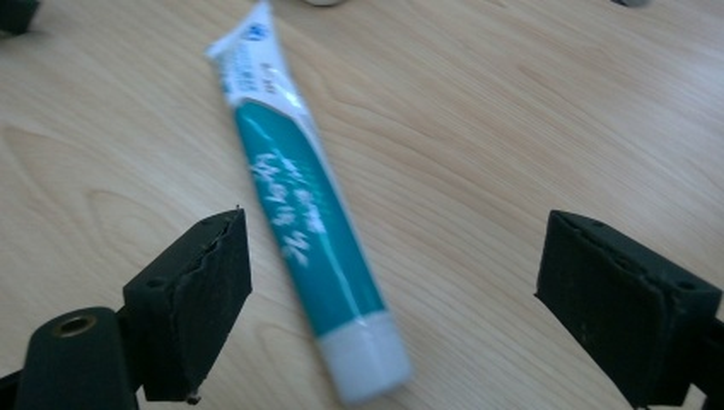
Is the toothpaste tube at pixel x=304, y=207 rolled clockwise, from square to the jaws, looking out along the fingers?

nope

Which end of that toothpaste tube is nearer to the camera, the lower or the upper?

lower

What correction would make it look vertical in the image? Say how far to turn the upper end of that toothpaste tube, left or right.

turn it 21° right

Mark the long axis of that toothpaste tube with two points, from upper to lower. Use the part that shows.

x=229, y=10 and x=377, y=395

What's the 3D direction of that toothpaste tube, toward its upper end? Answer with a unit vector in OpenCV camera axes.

x=-0.38, y=-0.85, z=0.37

